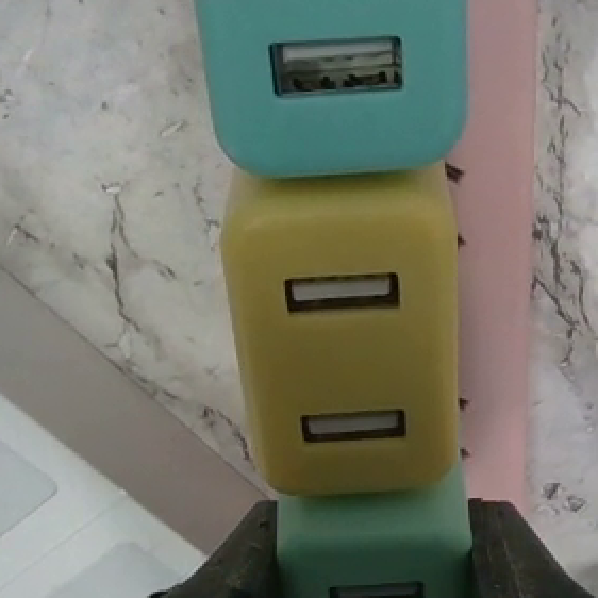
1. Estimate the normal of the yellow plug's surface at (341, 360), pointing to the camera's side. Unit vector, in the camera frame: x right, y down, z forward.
(-0.04, 0.47, -0.88)
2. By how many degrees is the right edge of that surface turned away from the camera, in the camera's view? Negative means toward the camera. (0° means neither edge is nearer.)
0
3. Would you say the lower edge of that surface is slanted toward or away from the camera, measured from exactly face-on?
Away from the camera.
